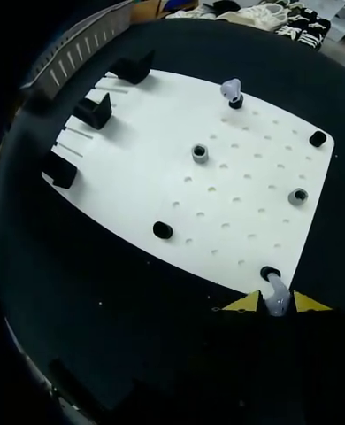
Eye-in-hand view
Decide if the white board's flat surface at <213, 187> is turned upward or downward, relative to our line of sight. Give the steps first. Normal (right, down, forward): [-0.26, -0.16, -0.95]
Result: up
